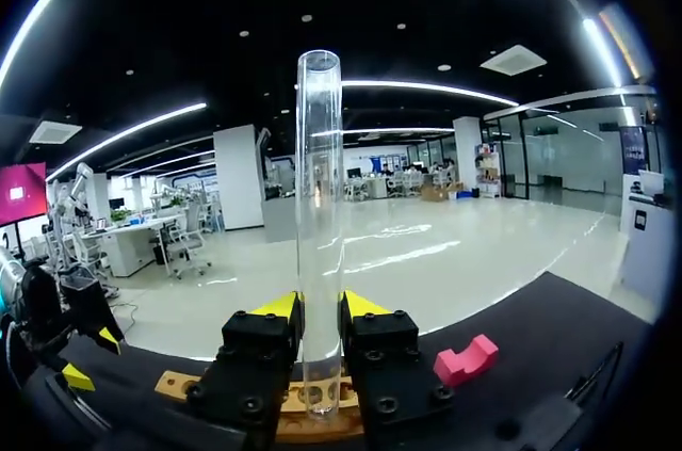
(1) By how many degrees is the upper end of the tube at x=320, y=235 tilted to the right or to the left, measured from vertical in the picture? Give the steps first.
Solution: Ends: upper x=321, y=50; lower x=322, y=418
Result: 0°
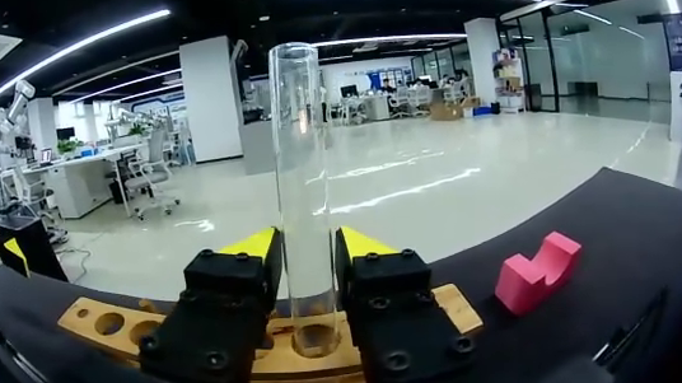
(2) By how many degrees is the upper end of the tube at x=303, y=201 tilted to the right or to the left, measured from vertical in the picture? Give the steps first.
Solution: Ends: upper x=292, y=43; lower x=318, y=356
Result: 5° to the left
